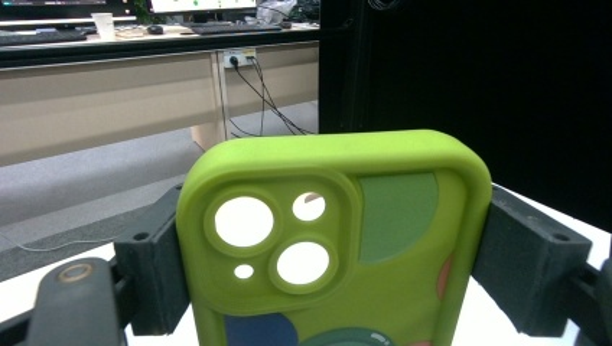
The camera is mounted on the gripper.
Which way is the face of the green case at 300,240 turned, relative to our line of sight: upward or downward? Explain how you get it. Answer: Normal (right, down, forward): x=0.14, y=0.37, z=-0.92
Result: down
